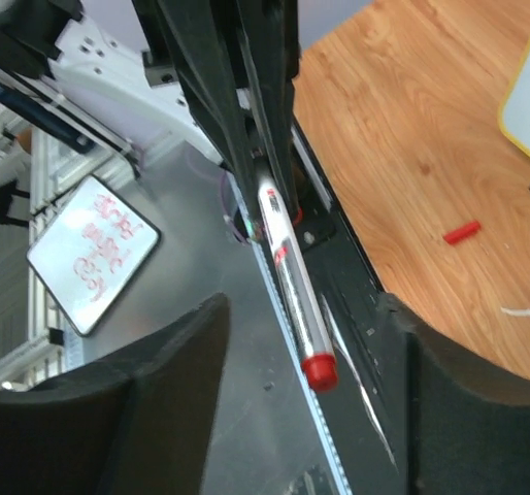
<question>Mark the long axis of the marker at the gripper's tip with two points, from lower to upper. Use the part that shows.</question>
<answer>column 328, row 390 and column 262, row 174</answer>
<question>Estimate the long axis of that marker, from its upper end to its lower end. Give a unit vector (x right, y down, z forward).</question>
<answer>(0.17, 0.67, -0.72)</answer>
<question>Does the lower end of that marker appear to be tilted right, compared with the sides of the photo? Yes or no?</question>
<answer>yes</answer>
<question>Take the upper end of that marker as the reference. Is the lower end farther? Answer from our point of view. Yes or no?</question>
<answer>no</answer>
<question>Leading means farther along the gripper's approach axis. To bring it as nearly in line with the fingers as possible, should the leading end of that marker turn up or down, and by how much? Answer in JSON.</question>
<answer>{"turn": "up", "degrees": 6}</answer>
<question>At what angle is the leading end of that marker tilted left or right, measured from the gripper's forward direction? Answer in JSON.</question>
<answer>{"direction": "left", "degrees": 15}</answer>
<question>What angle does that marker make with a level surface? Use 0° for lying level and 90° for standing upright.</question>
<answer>11 degrees</answer>
